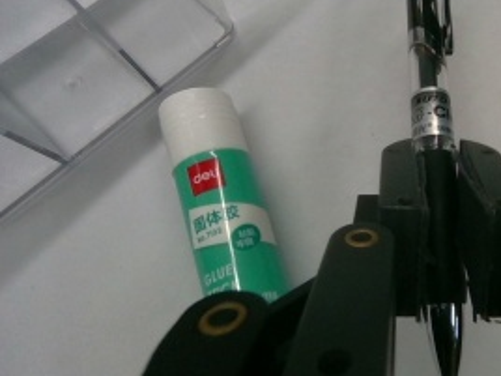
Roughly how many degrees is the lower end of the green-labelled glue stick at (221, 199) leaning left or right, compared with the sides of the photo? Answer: 15 deg right
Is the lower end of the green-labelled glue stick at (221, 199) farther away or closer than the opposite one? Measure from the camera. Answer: closer
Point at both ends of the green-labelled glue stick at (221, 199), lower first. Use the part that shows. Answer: (251, 308) and (191, 89)
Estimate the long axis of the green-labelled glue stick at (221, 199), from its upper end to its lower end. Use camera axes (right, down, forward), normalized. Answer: x=0.26, y=0.89, z=-0.37
